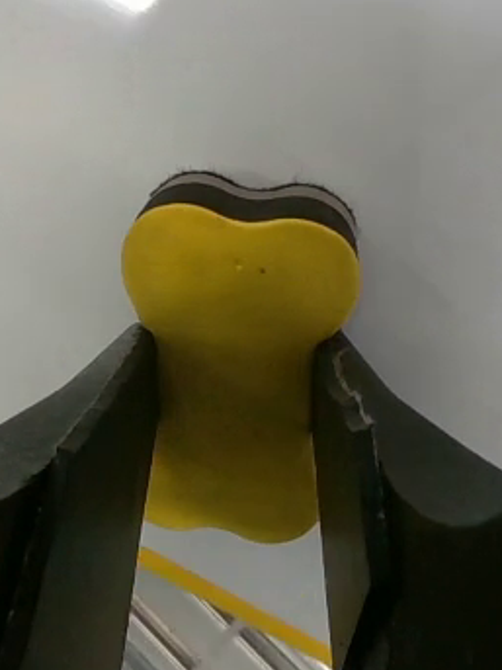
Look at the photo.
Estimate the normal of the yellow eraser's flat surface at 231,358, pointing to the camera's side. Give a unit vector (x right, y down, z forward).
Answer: x=-0.10, y=0.52, z=-0.85
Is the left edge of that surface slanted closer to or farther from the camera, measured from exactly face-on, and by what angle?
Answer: 8 degrees farther
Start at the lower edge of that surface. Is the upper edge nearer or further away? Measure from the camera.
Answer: Nearer
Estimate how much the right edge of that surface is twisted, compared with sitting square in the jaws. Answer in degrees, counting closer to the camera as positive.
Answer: 4
